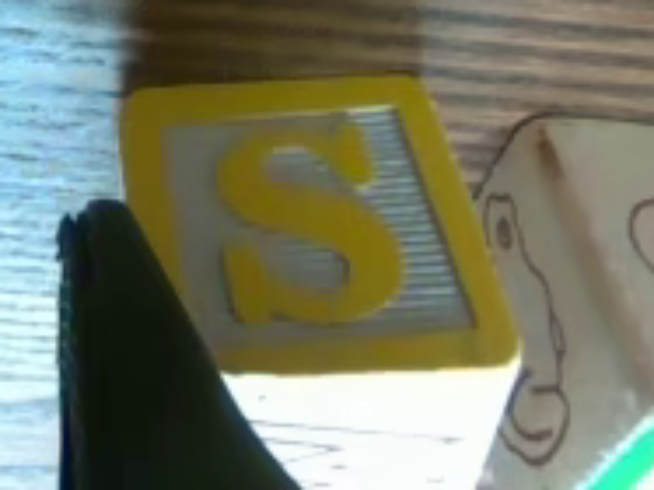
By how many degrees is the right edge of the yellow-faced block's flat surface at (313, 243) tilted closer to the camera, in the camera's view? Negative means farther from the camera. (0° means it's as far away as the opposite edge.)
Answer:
-8
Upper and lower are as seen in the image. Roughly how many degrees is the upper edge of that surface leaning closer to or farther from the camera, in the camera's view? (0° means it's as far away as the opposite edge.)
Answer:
35 deg farther
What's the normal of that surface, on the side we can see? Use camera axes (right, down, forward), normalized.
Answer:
[0.12, -0.57, -0.82]
